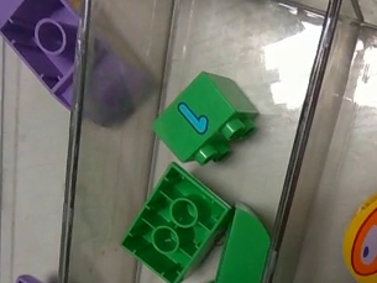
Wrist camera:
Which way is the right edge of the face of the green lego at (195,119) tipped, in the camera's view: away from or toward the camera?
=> toward the camera
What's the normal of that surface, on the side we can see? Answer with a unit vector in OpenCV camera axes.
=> [-0.42, 0.05, -0.91]
